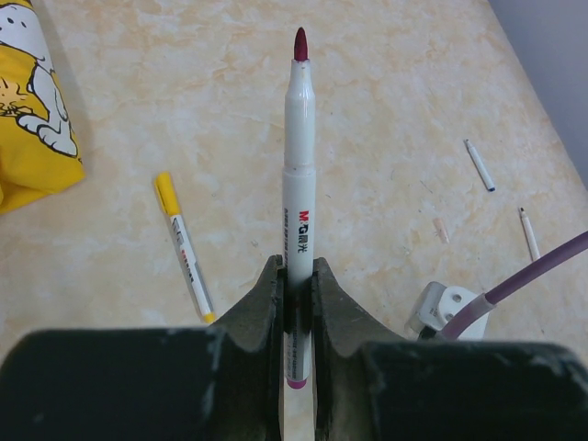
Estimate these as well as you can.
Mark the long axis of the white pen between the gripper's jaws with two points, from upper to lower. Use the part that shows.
[301, 28] and [298, 388]
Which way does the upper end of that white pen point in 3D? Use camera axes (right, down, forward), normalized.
(0.00, -0.87, -0.48)
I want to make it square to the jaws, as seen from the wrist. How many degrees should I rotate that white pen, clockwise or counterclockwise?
Turn it CCW by 1°
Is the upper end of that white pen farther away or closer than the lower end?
Closer
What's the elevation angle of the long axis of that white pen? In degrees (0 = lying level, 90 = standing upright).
42°
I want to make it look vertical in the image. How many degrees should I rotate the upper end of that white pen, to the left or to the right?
Turn it left by 1°
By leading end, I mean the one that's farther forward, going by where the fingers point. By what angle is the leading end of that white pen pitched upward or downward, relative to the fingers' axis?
Up by 69°
